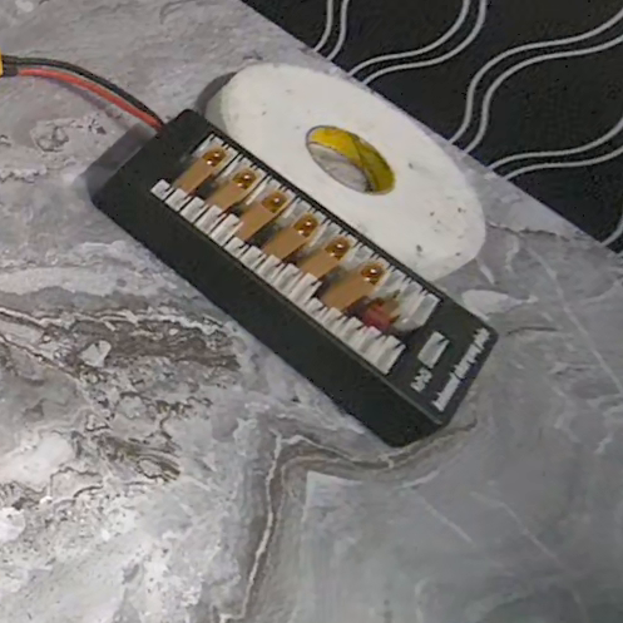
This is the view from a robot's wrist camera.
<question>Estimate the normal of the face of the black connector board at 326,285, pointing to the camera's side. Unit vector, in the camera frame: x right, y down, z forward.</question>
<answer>[0.64, -0.53, -0.56]</answer>
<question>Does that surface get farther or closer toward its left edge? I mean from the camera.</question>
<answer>Closer</answer>
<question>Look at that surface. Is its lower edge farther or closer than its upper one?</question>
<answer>Closer</answer>
